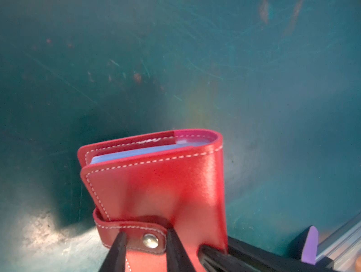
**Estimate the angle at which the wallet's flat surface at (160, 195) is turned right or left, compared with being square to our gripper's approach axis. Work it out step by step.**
Normal (right, down, forward): [0.12, 0.32, -0.94]
Fingers: [-0.21, -0.41, 0.89]
Result: Left by 6 degrees

